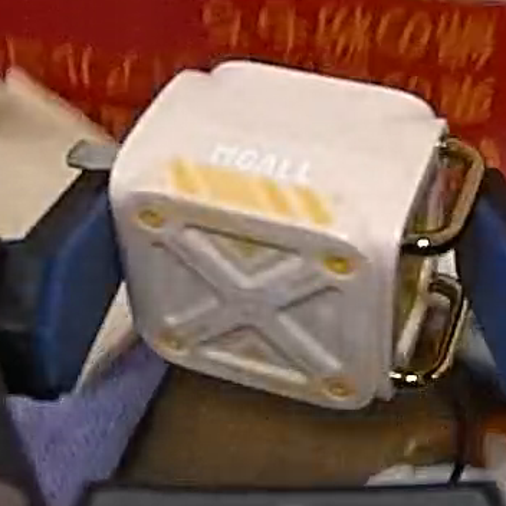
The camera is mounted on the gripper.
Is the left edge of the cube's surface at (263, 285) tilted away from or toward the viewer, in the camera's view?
away from the viewer
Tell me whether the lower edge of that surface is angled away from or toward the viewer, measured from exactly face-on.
away from the viewer
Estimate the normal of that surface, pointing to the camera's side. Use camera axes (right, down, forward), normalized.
[-0.31, 0.69, -0.66]
